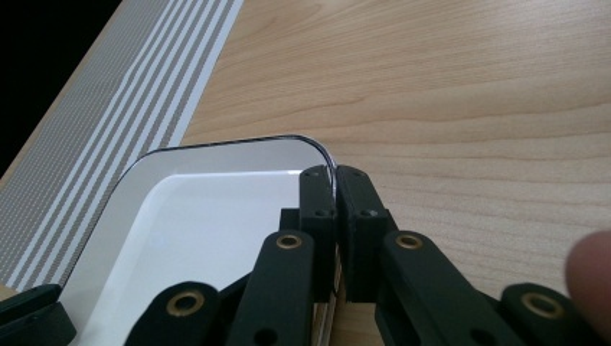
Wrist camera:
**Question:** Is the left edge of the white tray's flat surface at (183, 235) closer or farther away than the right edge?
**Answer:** farther away

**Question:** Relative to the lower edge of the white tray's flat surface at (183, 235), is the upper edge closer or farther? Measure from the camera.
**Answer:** farther

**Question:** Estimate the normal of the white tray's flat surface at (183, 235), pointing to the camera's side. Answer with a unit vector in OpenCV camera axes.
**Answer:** [-0.41, -0.44, -0.80]

